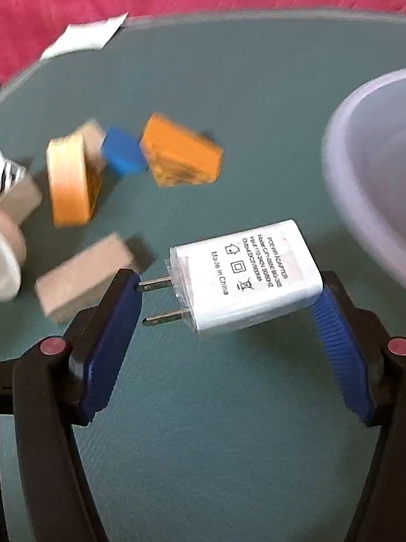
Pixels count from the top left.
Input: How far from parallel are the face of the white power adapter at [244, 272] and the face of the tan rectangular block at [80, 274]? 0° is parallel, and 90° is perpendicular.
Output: 10 degrees
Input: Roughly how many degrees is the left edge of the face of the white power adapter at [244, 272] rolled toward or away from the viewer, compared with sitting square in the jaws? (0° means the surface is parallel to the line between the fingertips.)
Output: away from the viewer by 4 degrees
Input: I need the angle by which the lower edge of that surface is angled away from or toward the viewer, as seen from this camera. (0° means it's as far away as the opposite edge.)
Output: toward the viewer by 23 degrees
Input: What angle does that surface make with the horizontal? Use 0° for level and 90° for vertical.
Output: 10 degrees
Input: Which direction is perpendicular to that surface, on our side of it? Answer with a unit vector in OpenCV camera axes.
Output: [-0.13, -0.39, -0.91]
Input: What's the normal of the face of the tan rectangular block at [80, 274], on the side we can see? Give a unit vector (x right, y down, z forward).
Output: [-0.20, -0.52, -0.83]
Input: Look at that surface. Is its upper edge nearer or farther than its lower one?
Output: farther
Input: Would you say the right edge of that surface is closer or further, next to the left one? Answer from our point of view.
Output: closer
